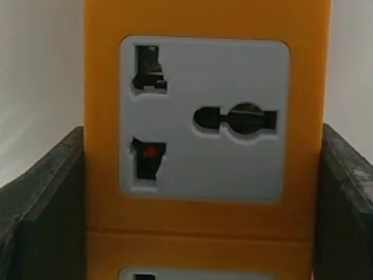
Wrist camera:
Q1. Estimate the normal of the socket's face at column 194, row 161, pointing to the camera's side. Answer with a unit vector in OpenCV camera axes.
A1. x=-0.06, y=0.30, z=-0.95

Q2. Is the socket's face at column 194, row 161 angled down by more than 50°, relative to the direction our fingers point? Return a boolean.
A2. false

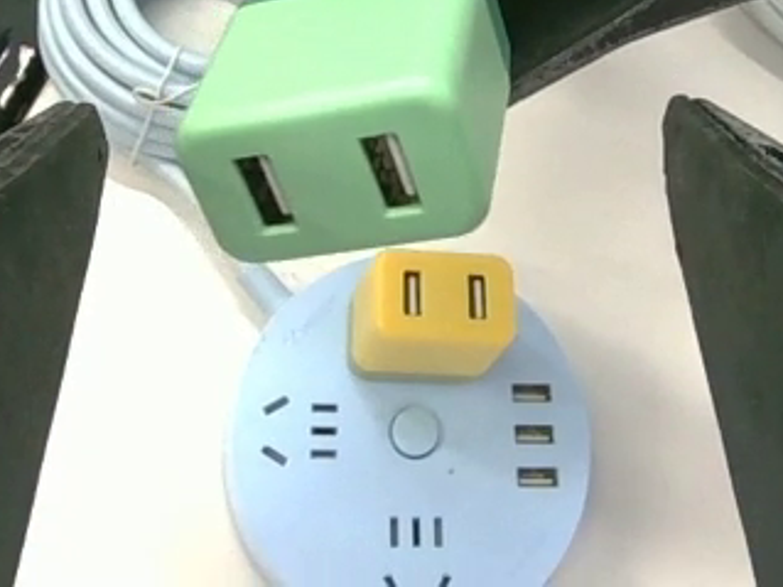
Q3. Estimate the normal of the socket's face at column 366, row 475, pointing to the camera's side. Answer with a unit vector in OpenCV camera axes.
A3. x=0.18, y=-0.24, z=-0.95

